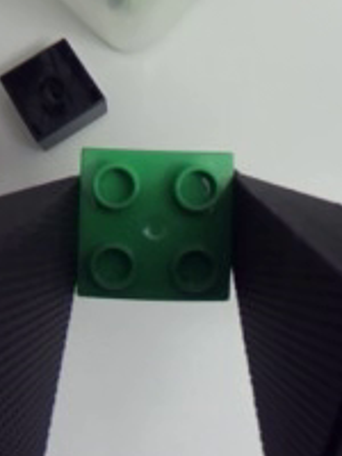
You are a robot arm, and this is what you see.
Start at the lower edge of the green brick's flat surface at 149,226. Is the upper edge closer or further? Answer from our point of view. Closer.
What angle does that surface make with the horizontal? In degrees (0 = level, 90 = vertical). 15°.
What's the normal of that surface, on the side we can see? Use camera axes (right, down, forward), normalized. (0.02, 0.20, -0.98)
